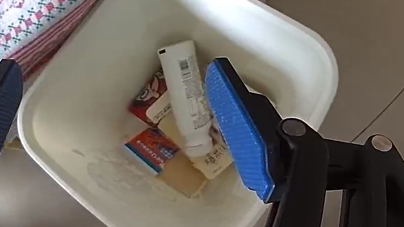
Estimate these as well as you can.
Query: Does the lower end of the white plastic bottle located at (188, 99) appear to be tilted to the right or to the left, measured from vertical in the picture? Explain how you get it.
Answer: Ends: lower (201, 156); upper (175, 43)
Result: right
